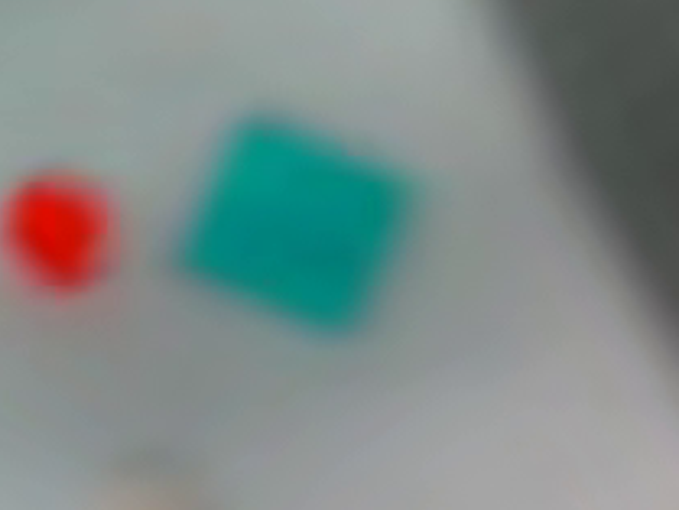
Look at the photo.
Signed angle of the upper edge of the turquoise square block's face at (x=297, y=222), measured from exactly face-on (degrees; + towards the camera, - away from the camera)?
-21

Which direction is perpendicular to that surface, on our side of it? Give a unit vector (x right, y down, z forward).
(0.20, -0.34, -0.92)

